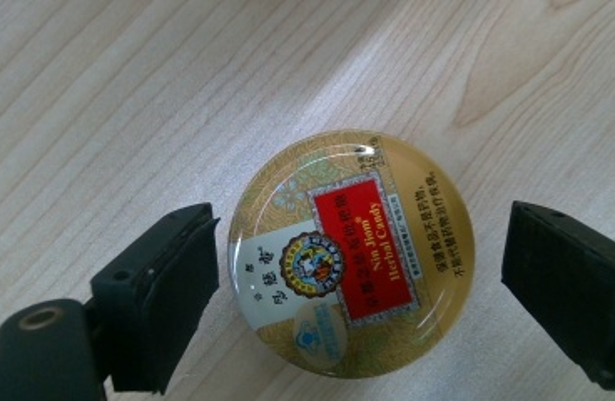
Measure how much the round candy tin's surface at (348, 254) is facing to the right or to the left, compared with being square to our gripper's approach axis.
1 degree right
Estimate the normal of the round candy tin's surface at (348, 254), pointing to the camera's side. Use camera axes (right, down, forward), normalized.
x=-0.02, y=-0.04, z=-1.00
